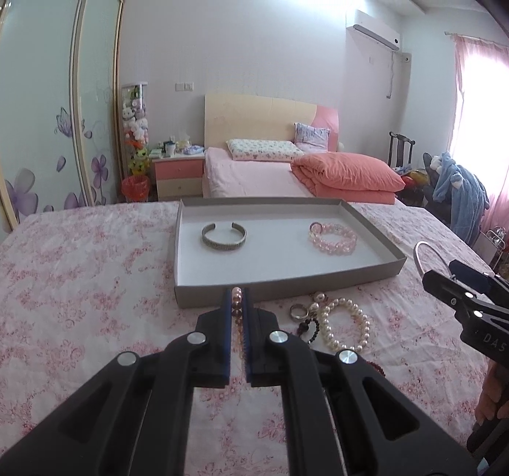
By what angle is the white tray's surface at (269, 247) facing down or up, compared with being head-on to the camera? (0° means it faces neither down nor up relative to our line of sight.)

Up by 53 degrees

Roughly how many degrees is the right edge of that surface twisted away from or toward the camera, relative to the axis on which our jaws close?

Away from the camera by 2 degrees

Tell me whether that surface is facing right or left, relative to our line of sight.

Right

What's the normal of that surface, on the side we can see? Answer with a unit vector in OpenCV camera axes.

[0.10, -0.81, -0.57]

